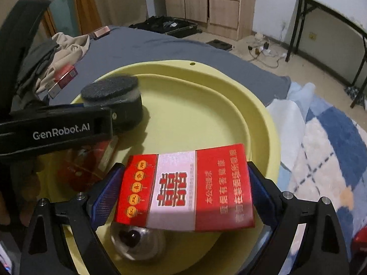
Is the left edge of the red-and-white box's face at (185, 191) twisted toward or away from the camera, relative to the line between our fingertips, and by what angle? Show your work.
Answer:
Normal (right, down, forward): [-0.19, -0.57, -0.80]
Line between the fingertips: [1.00, 0.00, 0.00]
Result: 11 deg away
